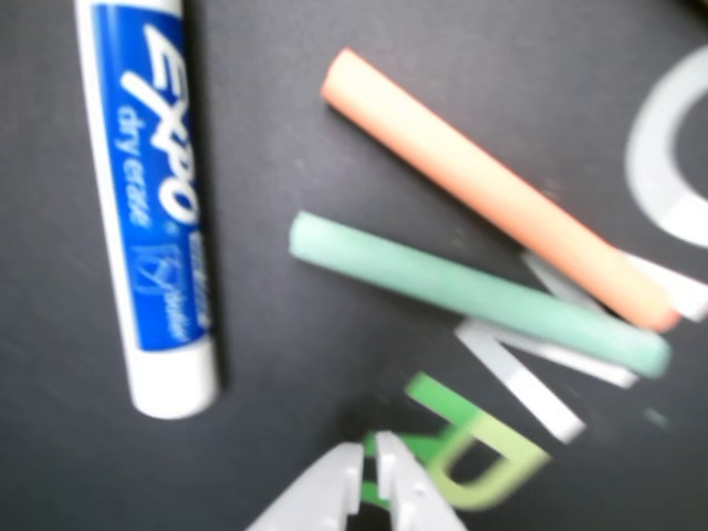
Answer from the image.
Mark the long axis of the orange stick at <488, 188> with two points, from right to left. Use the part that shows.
<671, 325> and <328, 70>
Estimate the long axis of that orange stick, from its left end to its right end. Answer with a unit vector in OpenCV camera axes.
x=0.82, y=0.56, z=0.11
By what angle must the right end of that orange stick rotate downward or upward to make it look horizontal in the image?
turn it 37° upward
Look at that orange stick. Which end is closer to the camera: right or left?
the left end
